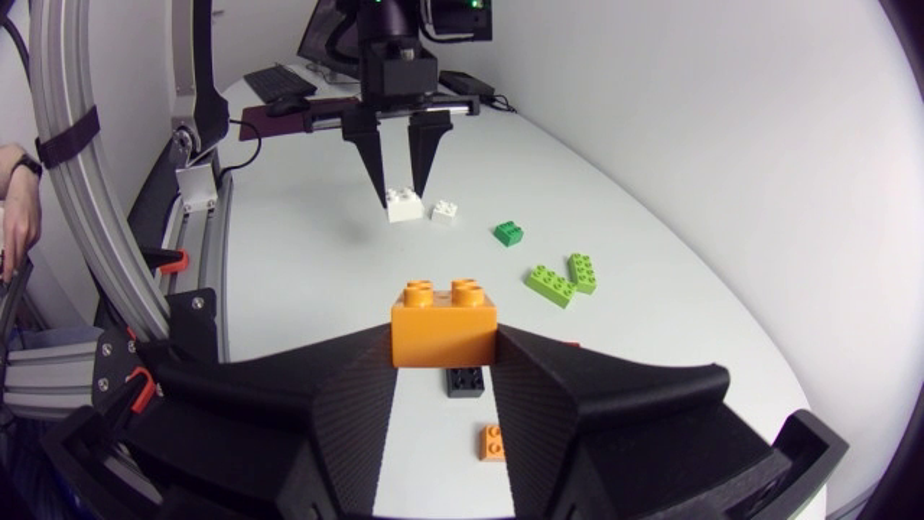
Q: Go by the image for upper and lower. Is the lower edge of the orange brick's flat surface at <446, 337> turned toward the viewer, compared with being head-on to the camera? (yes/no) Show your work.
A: Normal (right, down, forward): x=0.11, y=0.15, z=-0.98
Result: No.
